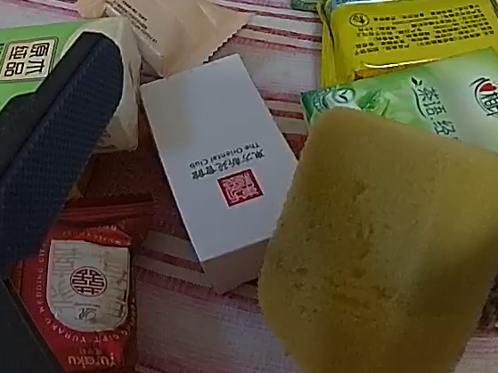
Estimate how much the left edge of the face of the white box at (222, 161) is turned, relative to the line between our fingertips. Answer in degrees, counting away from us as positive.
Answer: 4
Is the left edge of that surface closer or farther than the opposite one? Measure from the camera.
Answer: Farther.
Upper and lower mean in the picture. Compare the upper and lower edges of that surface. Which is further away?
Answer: Upper.
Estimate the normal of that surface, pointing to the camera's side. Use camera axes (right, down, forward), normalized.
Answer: (-0.16, -0.50, -0.85)
